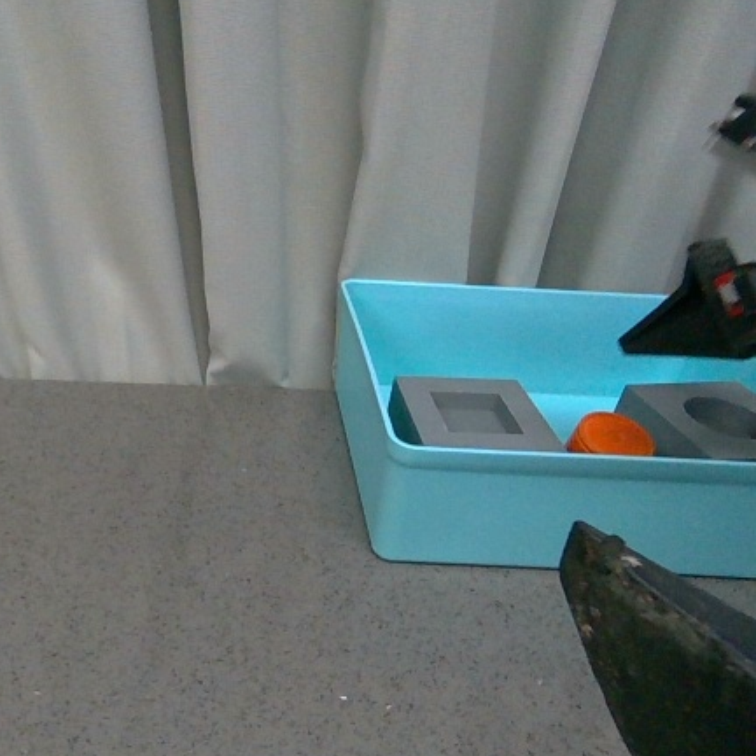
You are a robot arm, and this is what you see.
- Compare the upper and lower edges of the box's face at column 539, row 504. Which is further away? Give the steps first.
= Normal (right, down, forward): [0.15, 0.58, -0.80]
Result: The lower edge
